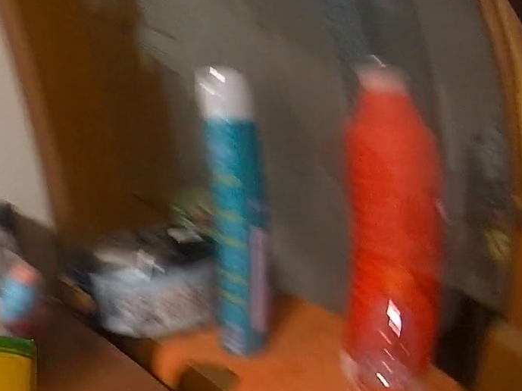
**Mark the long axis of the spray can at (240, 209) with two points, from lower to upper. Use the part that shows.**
(239, 355) and (220, 66)

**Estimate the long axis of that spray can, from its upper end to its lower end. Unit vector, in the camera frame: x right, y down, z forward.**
(0.01, 0.98, 0.19)

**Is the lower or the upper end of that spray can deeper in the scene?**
The lower end

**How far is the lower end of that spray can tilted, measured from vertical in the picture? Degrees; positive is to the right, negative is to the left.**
4

